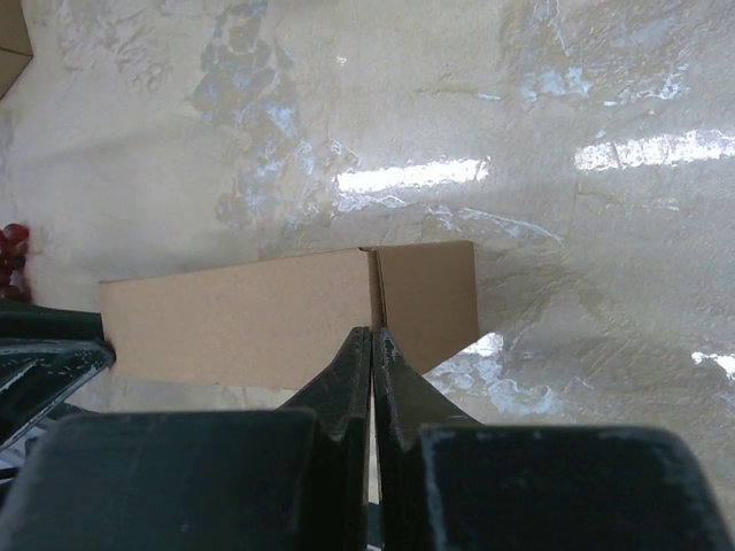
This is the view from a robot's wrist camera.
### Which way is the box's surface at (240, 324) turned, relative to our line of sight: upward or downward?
Down.

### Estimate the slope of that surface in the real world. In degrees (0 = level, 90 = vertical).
2°.

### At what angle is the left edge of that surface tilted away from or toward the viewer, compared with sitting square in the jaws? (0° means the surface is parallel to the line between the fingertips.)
34° away.

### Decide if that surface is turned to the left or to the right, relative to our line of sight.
Left.

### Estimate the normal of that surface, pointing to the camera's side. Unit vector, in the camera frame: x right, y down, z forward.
[-0.57, 0.09, -0.81]

